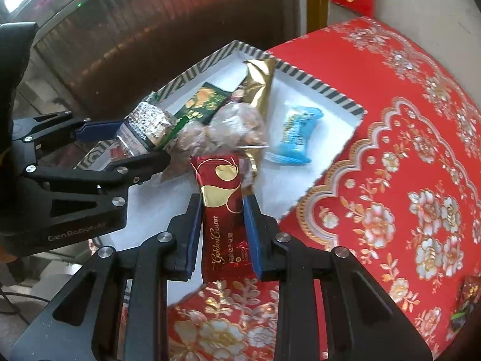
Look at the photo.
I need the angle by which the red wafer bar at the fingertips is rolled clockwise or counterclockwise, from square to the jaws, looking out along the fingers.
CCW by 7°
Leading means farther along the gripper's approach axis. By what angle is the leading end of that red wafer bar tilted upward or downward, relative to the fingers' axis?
Up by 52°
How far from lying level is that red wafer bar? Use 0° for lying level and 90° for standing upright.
6°
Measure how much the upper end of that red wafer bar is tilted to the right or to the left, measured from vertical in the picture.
Left by 5°
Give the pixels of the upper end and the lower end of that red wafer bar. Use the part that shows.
(217, 153) and (229, 281)
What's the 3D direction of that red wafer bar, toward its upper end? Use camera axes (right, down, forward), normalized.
(-0.12, -0.96, 0.26)
